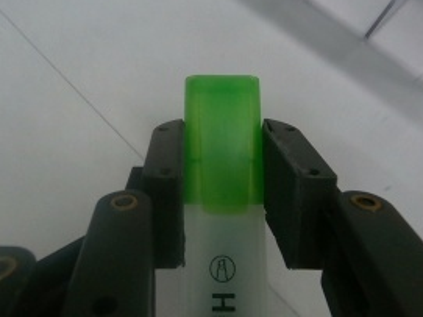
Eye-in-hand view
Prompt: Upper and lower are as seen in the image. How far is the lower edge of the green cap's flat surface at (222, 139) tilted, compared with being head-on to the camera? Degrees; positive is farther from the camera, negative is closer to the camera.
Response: -15

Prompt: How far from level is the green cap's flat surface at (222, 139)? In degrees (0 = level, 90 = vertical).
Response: 4 deg

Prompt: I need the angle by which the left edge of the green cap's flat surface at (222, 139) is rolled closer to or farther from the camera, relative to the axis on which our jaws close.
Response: 0 deg

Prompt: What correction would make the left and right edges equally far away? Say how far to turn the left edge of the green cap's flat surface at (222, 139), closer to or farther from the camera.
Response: turn it farther from the camera by 5 deg

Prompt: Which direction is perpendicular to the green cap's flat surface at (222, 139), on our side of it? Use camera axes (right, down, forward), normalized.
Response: (0.06, -0.20, -0.98)

